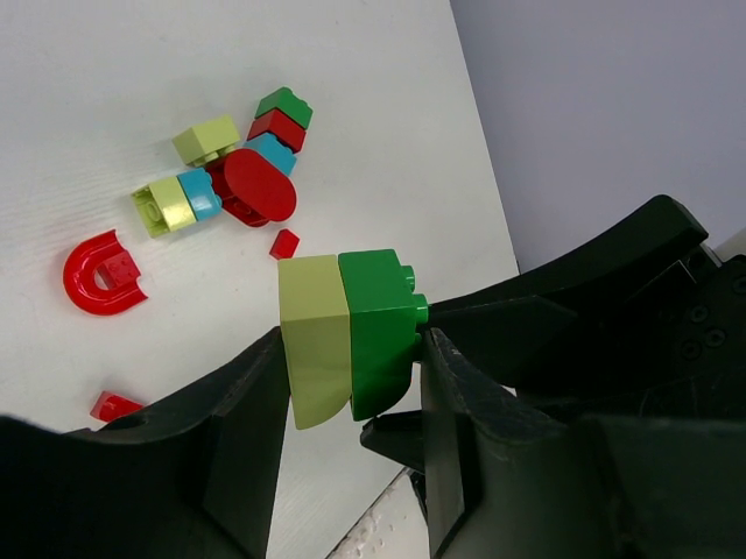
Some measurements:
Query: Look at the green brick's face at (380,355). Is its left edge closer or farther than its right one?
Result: closer
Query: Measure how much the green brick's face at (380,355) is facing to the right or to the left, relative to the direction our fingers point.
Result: 9 deg right
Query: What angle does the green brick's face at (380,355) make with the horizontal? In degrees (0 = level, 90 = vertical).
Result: 50 deg
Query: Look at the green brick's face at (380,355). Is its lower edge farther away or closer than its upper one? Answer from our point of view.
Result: farther away
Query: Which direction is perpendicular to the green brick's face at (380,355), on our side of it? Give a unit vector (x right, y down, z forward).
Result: x=0.16, y=0.55, z=-0.82
